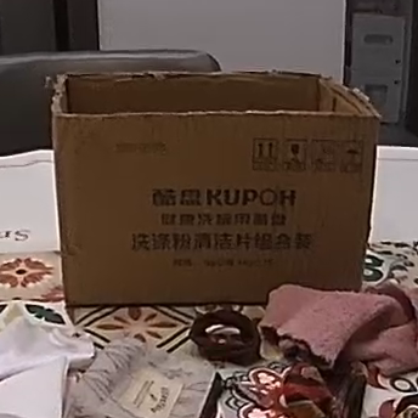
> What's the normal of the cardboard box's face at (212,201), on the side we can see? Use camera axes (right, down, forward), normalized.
[0.11, 0.39, -0.91]
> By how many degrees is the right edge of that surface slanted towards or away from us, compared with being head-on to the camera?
7° away.
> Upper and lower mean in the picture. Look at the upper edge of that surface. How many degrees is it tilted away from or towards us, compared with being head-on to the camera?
23° towards.
